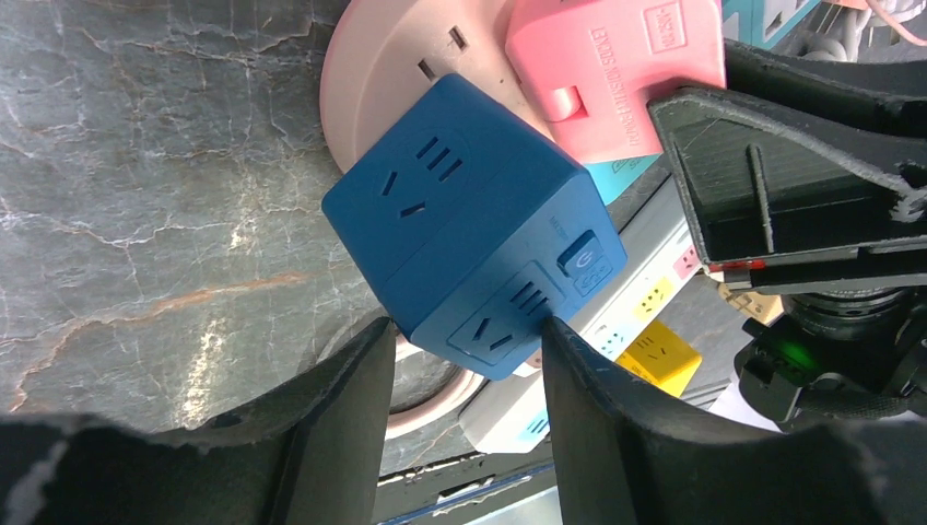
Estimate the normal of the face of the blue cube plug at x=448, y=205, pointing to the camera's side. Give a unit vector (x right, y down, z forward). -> x=-0.40, y=-0.26, z=-0.88
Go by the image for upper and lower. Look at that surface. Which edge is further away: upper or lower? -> the upper edge
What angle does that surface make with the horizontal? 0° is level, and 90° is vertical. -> 78 degrees
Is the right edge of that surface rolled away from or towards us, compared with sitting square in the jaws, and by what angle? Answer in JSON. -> {"direction": "towards", "degrees": 23}
